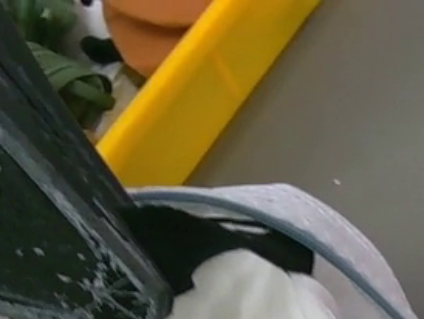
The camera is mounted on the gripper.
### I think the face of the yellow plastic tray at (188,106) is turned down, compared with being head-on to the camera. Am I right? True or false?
true

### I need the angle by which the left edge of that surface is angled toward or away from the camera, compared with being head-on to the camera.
toward by 50 degrees

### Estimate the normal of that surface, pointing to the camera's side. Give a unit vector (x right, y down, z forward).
[0.76, 0.28, -0.59]

